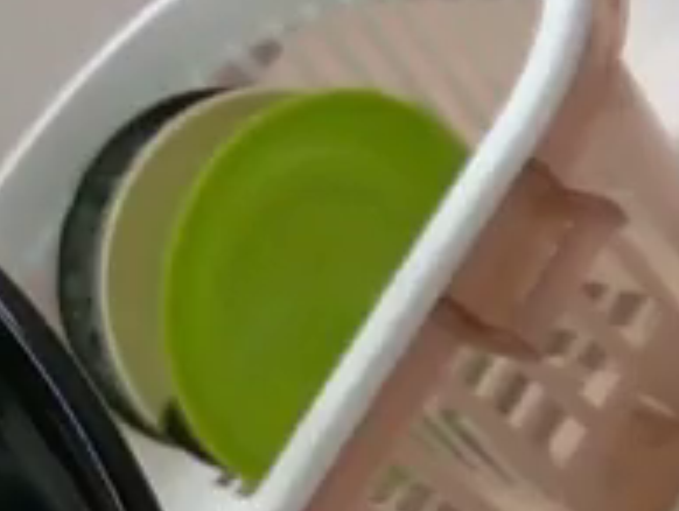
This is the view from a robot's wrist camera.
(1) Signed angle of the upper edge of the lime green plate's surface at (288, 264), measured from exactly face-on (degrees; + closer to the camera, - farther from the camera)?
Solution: 3
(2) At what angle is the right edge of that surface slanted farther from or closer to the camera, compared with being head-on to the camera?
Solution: 29 degrees farther
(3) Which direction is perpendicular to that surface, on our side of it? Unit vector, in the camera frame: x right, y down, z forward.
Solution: [0.52, 0.04, -0.86]
